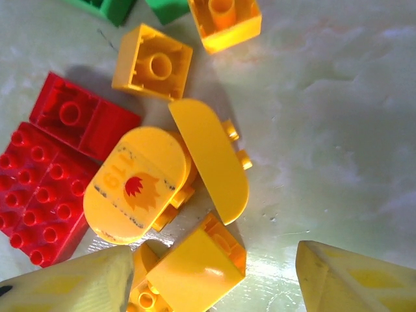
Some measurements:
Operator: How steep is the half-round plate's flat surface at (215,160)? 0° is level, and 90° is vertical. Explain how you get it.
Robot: Normal (right, down, forward): (-0.16, 0.00, -0.99)
Up: (-0.17, 0.01, -0.99)
Result: 1°
